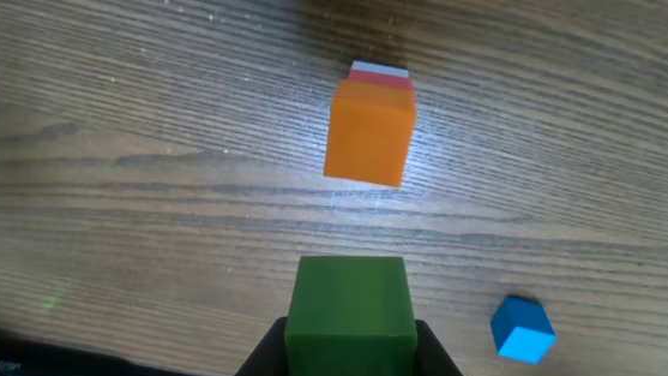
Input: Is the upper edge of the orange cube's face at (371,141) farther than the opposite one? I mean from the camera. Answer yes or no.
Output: no
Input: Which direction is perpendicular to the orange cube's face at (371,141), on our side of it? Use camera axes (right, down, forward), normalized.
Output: x=-0.16, y=0.41, z=-0.90
